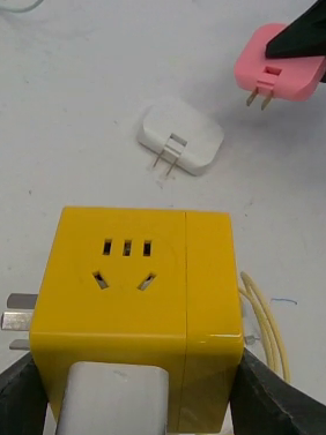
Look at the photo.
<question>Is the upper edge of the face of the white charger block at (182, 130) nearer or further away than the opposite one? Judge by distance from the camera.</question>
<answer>further away</answer>
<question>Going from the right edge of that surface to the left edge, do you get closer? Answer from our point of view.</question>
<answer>yes</answer>
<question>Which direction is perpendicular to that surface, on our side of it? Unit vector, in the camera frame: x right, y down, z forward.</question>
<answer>(0.33, -0.50, -0.80)</answer>
